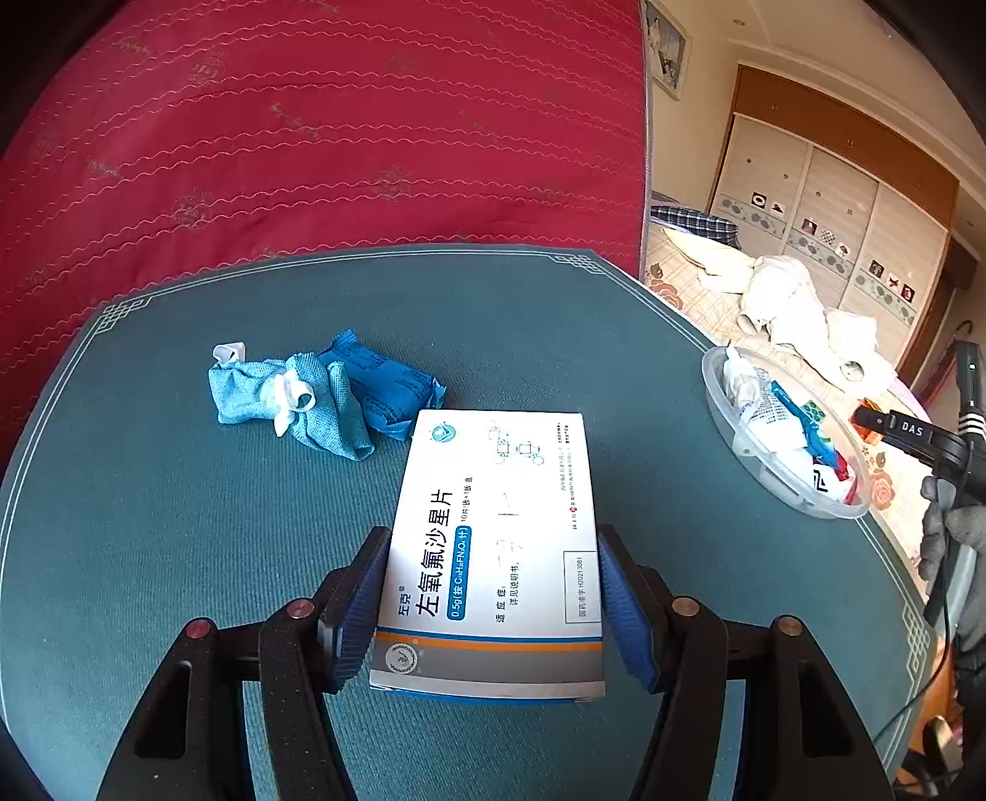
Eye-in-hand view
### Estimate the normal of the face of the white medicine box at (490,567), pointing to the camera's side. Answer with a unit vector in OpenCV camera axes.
[0.01, -0.71, -0.70]

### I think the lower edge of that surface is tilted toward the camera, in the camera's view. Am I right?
yes

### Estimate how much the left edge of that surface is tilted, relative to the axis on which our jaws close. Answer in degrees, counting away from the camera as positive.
0

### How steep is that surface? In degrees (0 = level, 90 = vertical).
10 degrees

